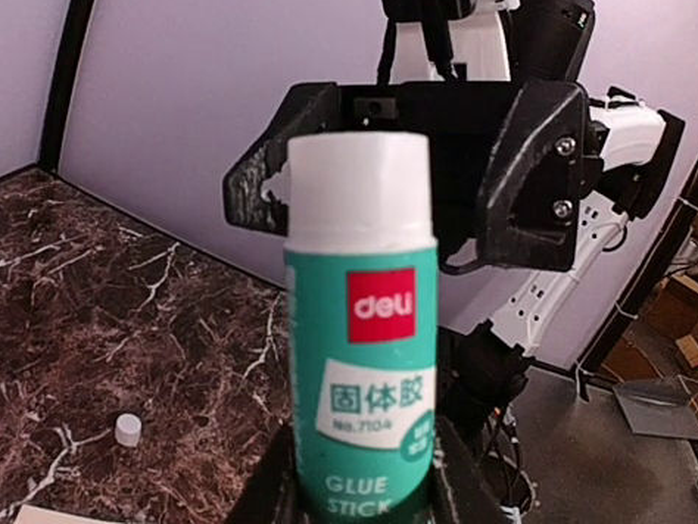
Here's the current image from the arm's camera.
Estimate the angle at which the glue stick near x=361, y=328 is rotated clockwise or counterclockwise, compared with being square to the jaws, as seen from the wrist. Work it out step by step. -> Ends: upper x=360, y=132; lower x=360, y=523
Axis, lower to upper (right, down, forward): x=-0.01, y=-0.98, z=-0.18
Fingers: x=0.01, y=-0.56, z=0.83
Result: 1 deg clockwise
